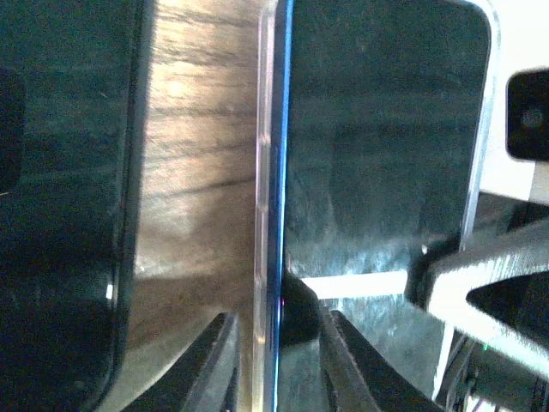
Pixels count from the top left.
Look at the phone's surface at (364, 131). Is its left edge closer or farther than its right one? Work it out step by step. Normal (right, down, forward): (0.34, 0.20, -0.92)
Result: closer
